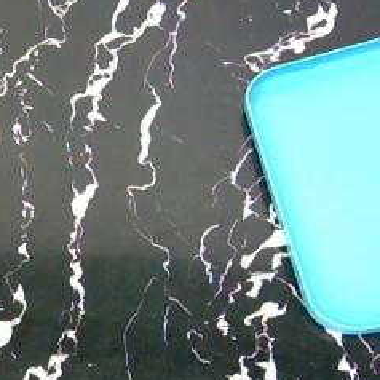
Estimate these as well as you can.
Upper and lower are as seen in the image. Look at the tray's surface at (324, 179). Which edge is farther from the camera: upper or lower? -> The upper edge.
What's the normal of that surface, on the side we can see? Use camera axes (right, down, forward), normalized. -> x=0.05, y=-0.51, z=-0.86
